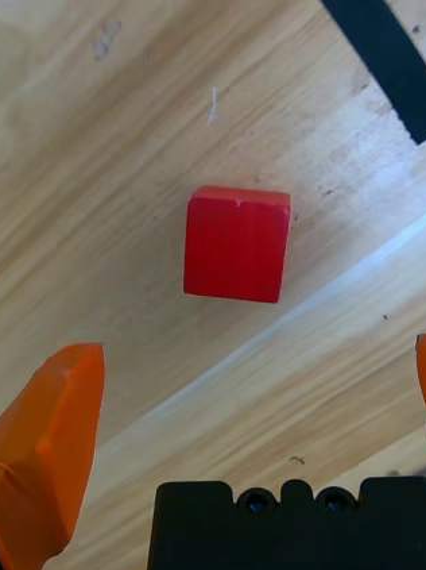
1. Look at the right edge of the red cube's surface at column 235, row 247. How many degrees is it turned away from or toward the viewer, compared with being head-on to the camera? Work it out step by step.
Normal (right, down, forward): x=-0.13, y=0.28, z=-0.95
Result: 5 degrees toward the viewer
